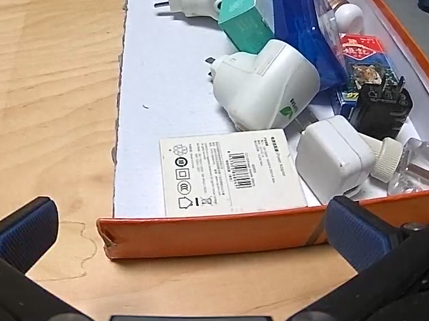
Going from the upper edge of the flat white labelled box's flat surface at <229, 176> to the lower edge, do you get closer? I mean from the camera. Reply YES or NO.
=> YES
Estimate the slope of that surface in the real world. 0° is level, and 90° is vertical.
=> 1°
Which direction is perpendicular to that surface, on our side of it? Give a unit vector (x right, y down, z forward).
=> (0.05, -0.61, -0.79)
